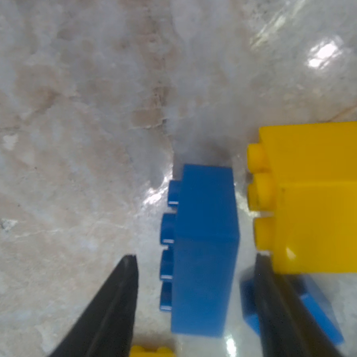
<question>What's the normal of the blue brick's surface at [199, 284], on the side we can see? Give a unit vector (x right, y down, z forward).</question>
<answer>x=-0.11, y=0.59, z=-0.80</answer>
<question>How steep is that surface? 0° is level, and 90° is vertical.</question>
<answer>1 degree</answer>
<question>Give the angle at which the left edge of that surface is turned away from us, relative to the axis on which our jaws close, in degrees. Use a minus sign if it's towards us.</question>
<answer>4</answer>
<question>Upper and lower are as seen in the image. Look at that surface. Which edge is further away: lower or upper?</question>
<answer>the lower edge</answer>
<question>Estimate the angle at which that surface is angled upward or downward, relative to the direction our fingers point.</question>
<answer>2 degrees upward</answer>
